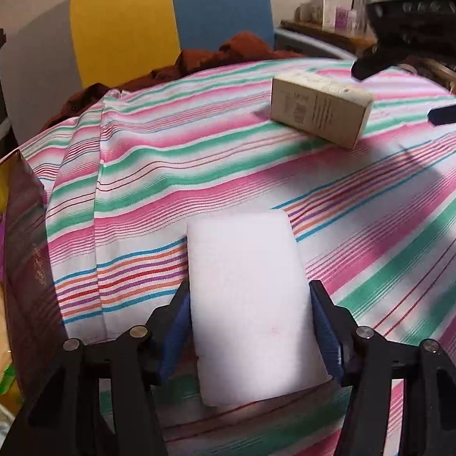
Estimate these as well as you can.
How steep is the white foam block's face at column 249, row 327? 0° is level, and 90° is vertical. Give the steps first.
Normal (right, down, forward): x=0.02, y=-0.57, z=-0.82
Up: x=-0.07, y=-0.60, z=-0.80
Result: 5°
